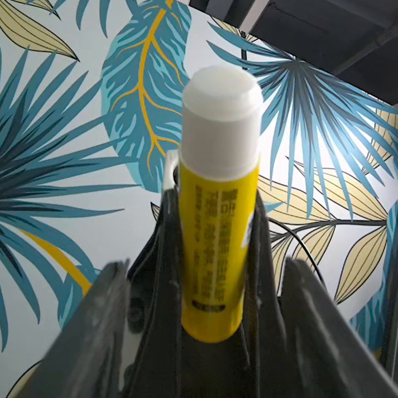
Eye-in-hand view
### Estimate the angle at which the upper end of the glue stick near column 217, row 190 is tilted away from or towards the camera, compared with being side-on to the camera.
46 degrees towards the camera.

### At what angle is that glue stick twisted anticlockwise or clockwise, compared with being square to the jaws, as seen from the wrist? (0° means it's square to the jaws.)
0 degrees.

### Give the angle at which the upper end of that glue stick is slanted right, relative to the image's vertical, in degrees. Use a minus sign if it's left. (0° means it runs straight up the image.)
1

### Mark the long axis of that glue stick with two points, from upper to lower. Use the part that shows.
column 220, row 65 and column 214, row 343

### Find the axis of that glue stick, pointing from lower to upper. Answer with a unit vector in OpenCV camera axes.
x=0.00, y=-0.74, z=-0.67

